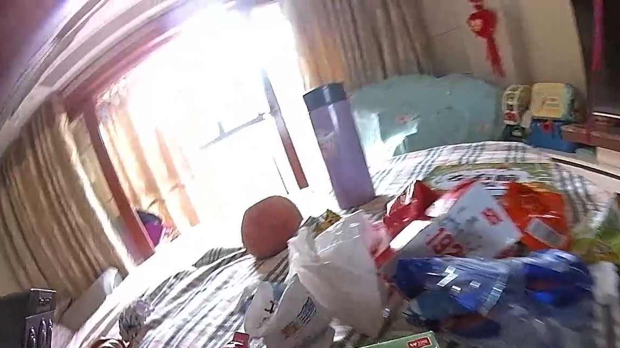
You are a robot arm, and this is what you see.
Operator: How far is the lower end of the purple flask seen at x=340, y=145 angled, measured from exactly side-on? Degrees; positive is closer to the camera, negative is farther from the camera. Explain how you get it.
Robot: Ends: lower x=359, y=206; upper x=322, y=85
Axis, upper to lower (right, down, forward): [0.34, 0.94, 0.04]
Result: 0
